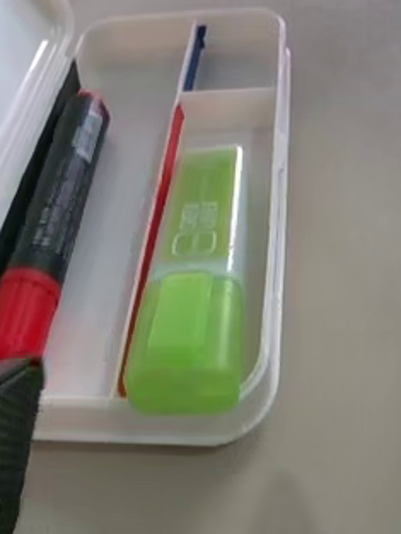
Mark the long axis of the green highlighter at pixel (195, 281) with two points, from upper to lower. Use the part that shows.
(215, 142) and (176, 417)
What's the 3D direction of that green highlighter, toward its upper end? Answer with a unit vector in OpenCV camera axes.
(0.09, -0.64, 0.77)
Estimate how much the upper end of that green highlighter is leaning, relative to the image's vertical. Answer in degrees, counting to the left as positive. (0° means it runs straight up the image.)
-8
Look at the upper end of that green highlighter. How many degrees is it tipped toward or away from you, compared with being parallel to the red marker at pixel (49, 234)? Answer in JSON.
{"direction": "away", "degrees": 10}
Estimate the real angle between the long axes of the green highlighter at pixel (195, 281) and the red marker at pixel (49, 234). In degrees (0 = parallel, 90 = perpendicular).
10°.
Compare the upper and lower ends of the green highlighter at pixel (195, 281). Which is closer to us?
Lower.
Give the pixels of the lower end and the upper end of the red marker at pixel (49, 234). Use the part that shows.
(5, 371) and (94, 94)
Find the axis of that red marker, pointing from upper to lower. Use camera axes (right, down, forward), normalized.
(-0.10, 0.75, -0.65)
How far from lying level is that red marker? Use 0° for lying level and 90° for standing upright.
2°.
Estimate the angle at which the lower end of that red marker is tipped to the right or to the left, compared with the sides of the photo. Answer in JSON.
{"direction": "left", "degrees": 18}
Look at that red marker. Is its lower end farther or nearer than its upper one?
Nearer.
